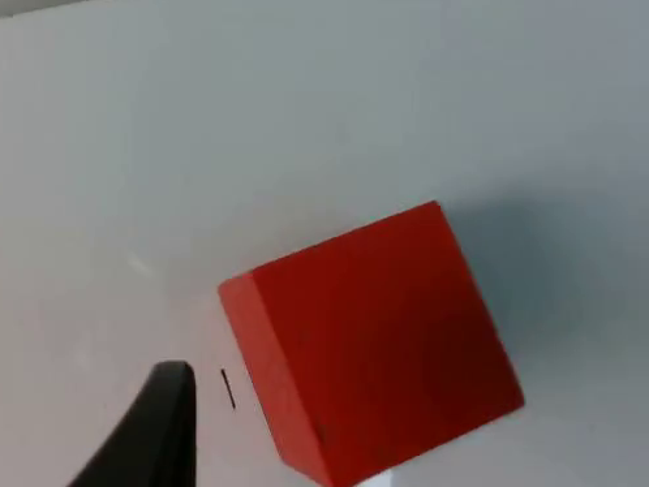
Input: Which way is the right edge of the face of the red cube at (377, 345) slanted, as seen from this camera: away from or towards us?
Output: away
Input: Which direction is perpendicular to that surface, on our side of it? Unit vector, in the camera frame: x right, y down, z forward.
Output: (0.25, -0.18, -0.95)
